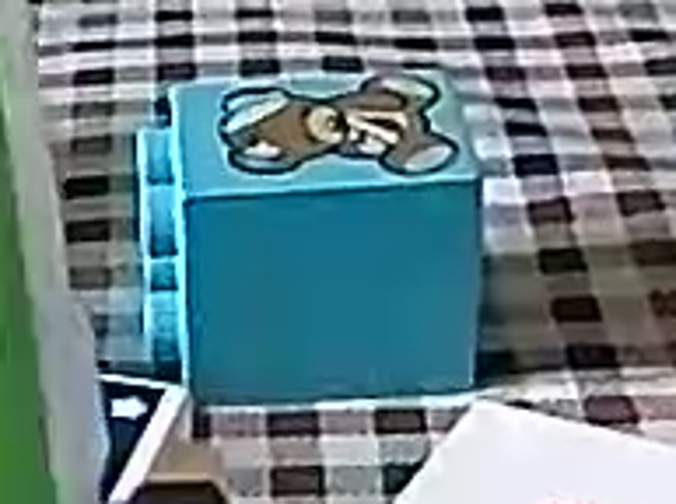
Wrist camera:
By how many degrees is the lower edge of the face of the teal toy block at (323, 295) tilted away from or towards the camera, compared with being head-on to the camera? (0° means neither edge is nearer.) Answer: 29° away
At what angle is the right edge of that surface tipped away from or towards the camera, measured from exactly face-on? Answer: 6° away
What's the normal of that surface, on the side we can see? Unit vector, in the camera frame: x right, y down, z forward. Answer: [0.10, 0.46, -0.88]
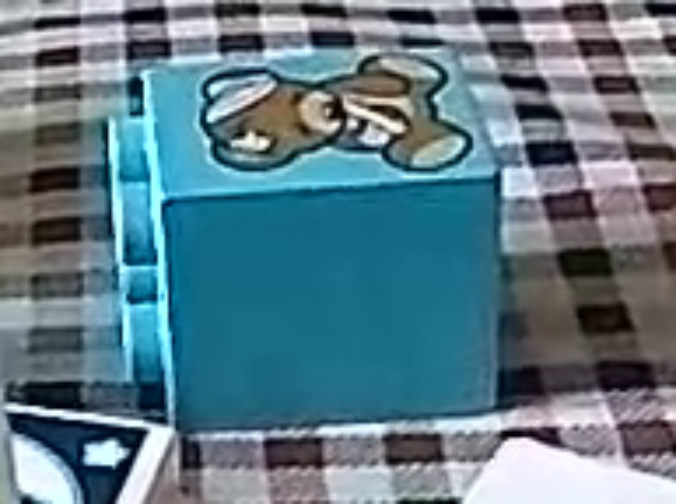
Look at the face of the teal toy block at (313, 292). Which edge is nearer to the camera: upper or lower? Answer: upper
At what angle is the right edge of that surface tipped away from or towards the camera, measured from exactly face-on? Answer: 7° away
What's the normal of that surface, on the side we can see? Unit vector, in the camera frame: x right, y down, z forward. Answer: [0.12, 0.47, -0.87]
